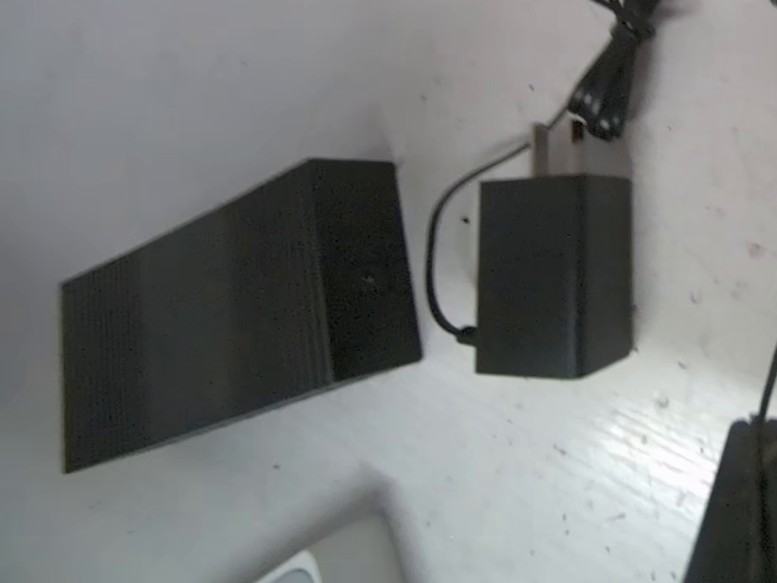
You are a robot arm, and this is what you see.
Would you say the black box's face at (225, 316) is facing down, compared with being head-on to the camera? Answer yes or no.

yes

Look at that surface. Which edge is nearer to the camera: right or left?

the right edge

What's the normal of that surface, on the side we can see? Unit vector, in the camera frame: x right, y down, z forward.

x=-0.80, y=0.10, z=-0.60

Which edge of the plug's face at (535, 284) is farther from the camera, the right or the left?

the left edge

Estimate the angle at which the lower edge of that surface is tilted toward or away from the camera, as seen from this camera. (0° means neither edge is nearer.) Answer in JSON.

{"direction": "away", "degrees": 7}

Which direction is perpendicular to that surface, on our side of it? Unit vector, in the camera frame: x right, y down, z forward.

x=-0.78, y=0.07, z=-0.62

